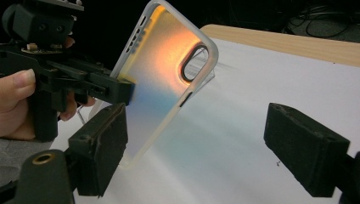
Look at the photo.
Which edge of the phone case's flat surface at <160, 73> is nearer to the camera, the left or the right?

right

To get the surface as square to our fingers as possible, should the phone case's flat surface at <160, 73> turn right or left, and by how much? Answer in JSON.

{"turn": "right", "degrees": 31}

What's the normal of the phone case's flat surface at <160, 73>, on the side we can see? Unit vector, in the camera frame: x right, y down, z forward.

(-0.49, 0.09, -0.86)

